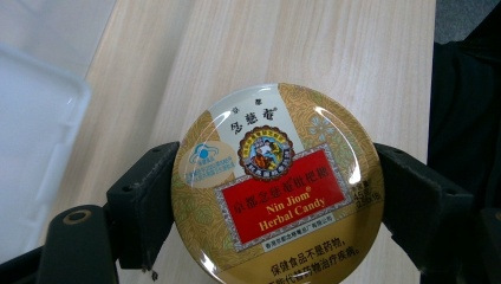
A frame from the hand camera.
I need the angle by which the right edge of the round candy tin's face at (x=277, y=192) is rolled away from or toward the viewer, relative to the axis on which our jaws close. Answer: 2° away
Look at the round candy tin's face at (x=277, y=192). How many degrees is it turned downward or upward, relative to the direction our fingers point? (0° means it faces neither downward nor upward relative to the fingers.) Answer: 27° up
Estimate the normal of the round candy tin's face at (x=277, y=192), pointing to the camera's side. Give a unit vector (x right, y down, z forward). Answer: x=0.04, y=-0.14, z=-0.99
